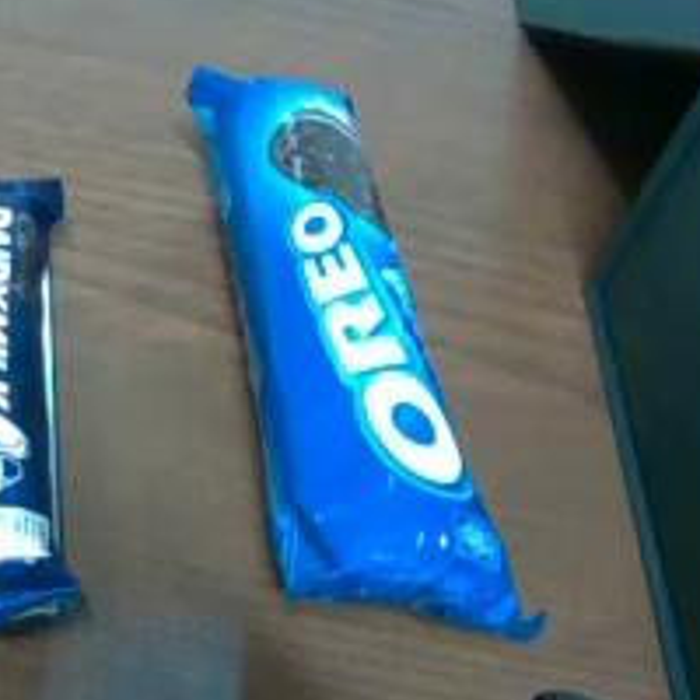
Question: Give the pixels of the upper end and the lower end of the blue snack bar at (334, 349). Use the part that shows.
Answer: (261, 47) and (407, 660)

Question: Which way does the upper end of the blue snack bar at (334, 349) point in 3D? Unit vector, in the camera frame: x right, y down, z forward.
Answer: (-0.19, -0.78, 0.60)

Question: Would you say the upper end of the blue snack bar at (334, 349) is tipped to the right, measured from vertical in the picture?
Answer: no

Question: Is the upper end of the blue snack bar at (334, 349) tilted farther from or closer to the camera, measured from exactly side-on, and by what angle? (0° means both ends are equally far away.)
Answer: farther by 40°

